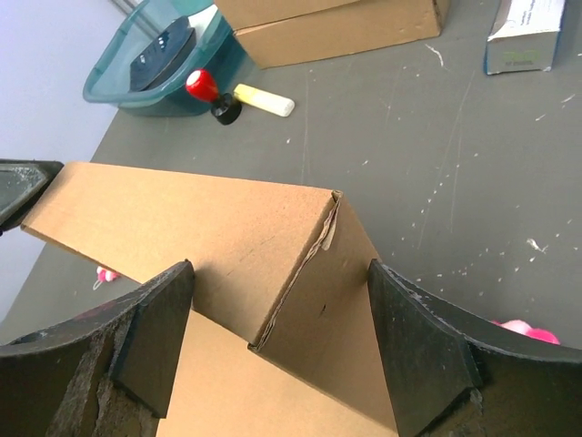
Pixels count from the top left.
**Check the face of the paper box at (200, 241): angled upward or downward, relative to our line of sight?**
Up

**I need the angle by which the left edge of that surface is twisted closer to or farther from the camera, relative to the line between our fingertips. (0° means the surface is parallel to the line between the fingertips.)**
Farther by 30°

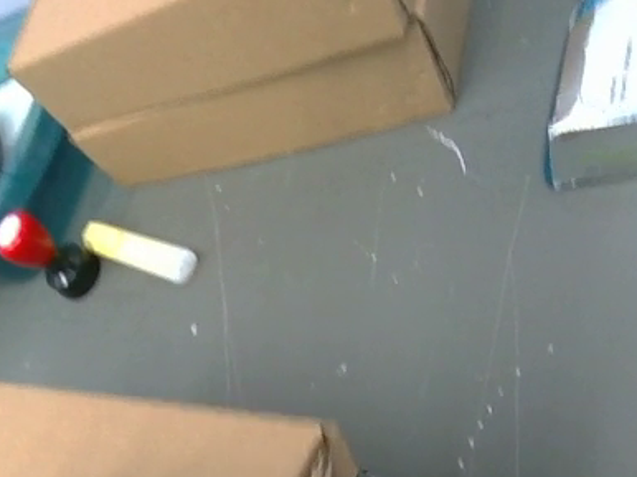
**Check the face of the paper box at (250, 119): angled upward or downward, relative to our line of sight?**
Down

